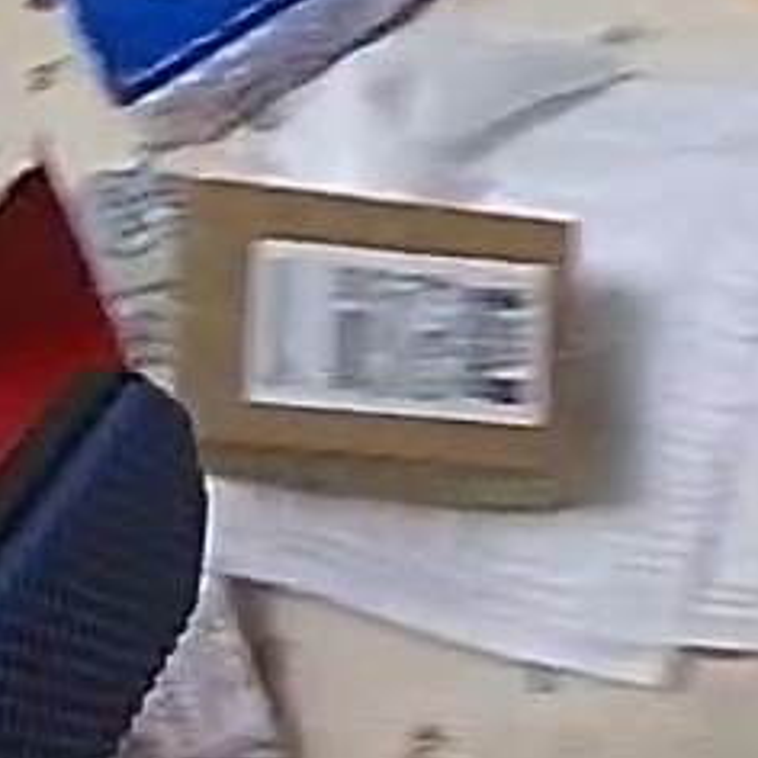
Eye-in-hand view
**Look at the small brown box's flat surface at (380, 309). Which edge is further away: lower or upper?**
upper

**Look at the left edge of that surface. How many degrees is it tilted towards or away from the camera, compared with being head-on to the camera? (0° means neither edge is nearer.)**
towards by 2°

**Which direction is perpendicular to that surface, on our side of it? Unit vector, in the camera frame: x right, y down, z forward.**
(0.03, -0.24, -0.97)

